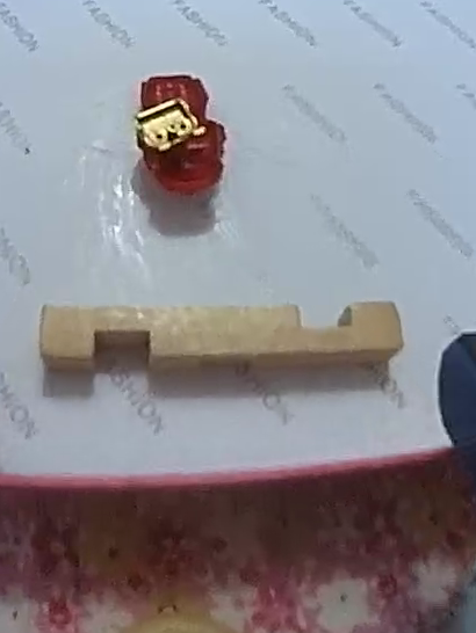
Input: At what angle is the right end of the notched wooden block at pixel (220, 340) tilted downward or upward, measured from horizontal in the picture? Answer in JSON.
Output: {"direction": "down", "degrees": 1}
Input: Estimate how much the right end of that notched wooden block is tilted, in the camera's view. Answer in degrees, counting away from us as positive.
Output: 4
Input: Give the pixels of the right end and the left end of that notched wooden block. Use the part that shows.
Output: (403, 341) and (38, 331)
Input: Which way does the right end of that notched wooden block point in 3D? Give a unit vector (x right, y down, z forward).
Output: (1.00, 0.03, 0.09)
